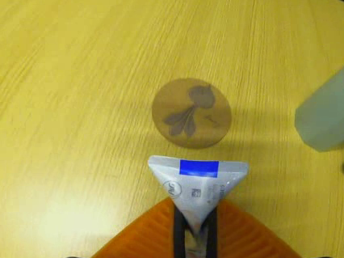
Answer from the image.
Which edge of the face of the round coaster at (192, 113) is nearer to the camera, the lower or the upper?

the lower edge

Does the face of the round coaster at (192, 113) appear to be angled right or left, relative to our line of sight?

right

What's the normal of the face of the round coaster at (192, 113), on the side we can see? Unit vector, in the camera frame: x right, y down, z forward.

x=0.10, y=-0.42, z=-0.90

